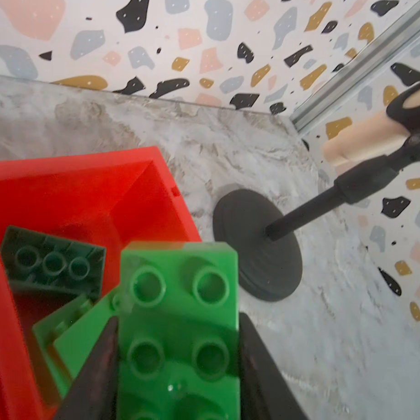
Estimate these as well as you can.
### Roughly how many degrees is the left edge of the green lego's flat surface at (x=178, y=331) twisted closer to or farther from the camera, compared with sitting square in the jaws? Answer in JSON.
{"direction": "farther", "degrees": 2}

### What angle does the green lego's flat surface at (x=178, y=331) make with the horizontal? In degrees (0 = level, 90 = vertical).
44 degrees

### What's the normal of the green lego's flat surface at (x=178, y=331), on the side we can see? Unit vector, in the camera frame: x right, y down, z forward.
x=0.09, y=0.00, z=-1.00

